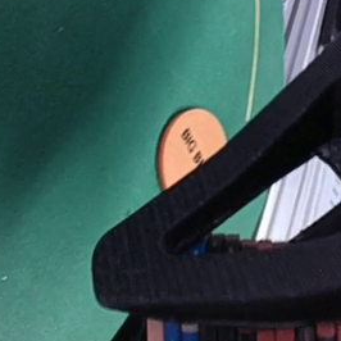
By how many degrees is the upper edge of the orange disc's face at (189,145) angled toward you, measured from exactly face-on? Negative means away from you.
2
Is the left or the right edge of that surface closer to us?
Left.
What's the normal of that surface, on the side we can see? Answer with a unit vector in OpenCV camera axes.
[0.72, 0.06, -0.69]
